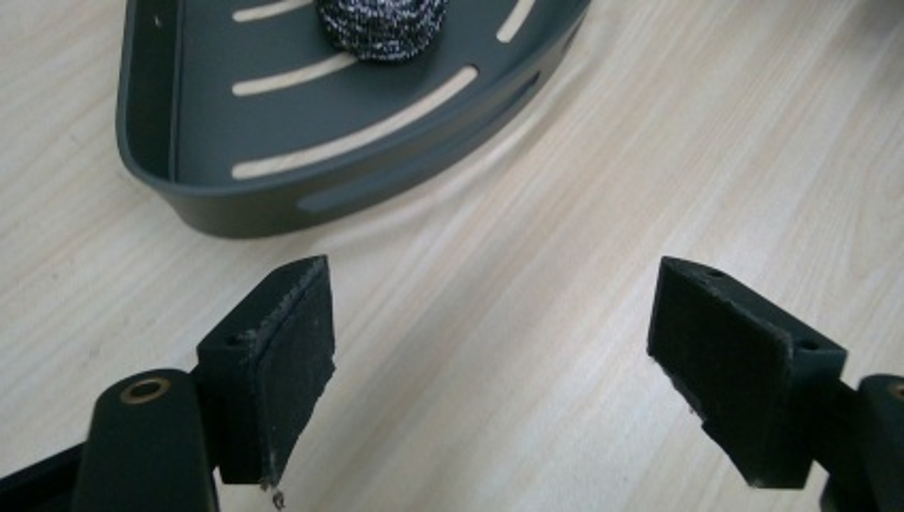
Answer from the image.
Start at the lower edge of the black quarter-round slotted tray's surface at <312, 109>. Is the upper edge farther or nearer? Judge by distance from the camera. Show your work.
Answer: Normal (right, down, forward): x=0.11, y=-0.31, z=-0.94
Result: farther
